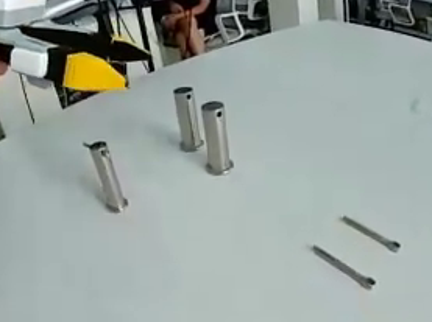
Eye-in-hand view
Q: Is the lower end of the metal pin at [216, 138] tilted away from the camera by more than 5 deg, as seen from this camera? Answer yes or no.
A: yes
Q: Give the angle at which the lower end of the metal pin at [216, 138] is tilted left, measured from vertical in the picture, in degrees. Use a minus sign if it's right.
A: -7
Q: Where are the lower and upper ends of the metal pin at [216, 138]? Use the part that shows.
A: [220, 175] and [211, 101]
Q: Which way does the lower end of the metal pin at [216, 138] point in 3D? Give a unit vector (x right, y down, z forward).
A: [0.10, 0.85, 0.52]
